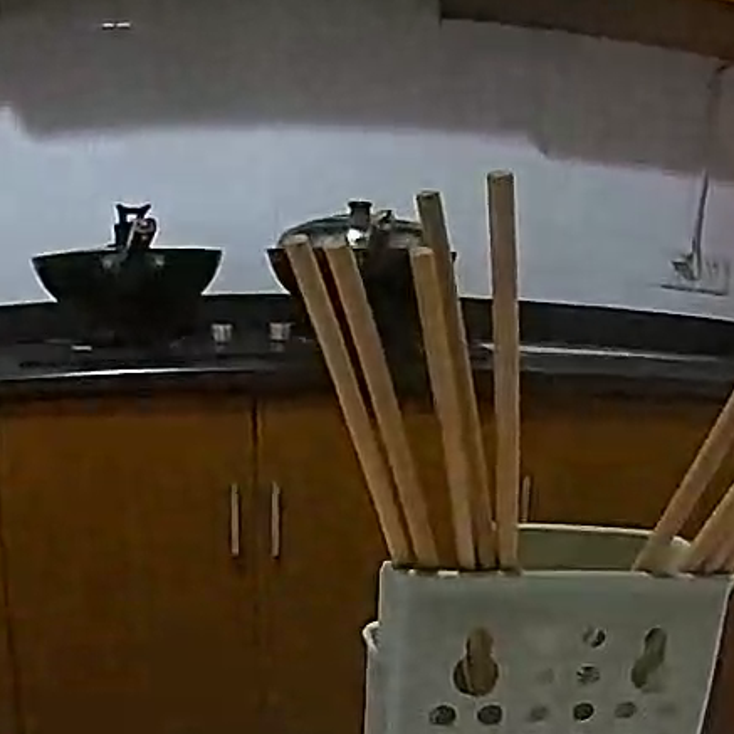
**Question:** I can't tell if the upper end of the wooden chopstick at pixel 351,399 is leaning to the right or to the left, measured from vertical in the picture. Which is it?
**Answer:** left

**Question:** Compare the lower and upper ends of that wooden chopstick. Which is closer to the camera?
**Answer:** upper

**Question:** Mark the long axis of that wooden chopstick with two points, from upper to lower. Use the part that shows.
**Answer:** 295,236 and 403,564

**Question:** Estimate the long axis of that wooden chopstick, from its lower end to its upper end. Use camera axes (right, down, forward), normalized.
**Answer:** x=-0.25, y=-0.84, z=-0.48

